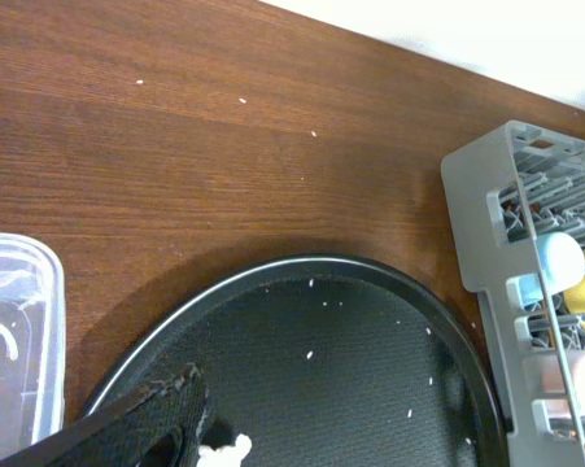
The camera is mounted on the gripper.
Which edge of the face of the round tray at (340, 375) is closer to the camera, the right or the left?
the left edge
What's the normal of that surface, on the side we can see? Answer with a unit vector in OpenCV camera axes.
[0.36, -0.28, -0.89]
